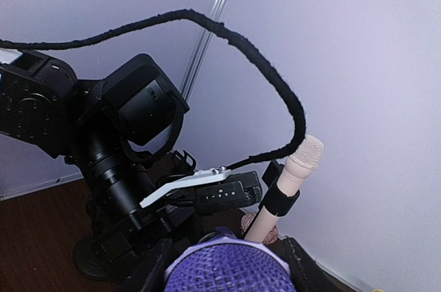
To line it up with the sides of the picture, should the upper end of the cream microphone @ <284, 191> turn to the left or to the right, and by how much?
turn it 32 deg to the left
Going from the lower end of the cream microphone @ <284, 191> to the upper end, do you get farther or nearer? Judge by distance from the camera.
nearer
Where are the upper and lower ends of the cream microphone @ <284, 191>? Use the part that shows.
<316, 138> and <249, 242>
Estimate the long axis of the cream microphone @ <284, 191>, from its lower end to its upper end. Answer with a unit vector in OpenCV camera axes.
[0.35, -0.83, -0.44]
